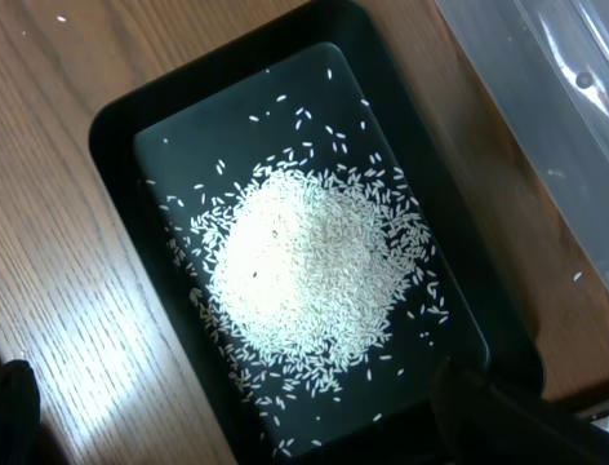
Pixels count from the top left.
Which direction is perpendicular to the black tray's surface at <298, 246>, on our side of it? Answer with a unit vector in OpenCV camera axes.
(0.11, 0.00, -0.99)
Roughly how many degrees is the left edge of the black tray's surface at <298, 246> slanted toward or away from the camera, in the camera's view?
Toward by 6°.
